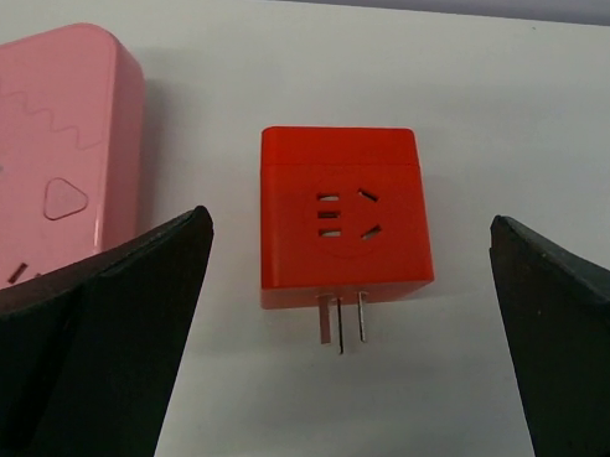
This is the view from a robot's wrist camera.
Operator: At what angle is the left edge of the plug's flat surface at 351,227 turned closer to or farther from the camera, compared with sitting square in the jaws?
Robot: 12° closer
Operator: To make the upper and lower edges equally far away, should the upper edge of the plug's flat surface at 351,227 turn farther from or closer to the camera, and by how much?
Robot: turn it 15° closer to the camera
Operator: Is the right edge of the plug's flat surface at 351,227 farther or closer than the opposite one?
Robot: farther
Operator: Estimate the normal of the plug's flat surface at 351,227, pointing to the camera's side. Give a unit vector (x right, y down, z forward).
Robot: (0.08, -0.25, -0.96)
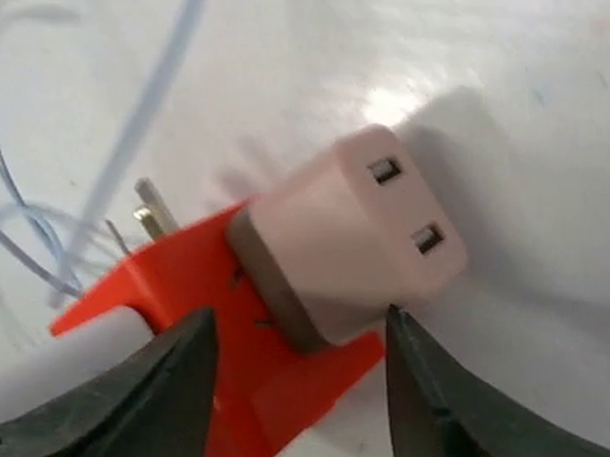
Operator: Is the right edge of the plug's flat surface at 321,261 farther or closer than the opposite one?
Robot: closer
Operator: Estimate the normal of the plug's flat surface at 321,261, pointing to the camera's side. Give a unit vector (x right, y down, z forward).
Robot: (-0.57, 0.32, -0.76)
